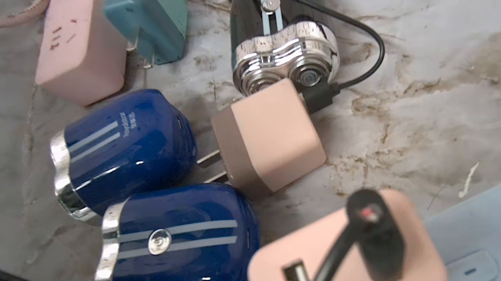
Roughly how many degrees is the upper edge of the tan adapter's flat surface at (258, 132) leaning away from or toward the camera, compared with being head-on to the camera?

31 degrees away

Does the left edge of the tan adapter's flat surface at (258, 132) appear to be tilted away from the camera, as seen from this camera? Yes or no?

yes

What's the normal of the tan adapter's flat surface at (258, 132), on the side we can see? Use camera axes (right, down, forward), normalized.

x=-0.34, y=-0.47, z=-0.81

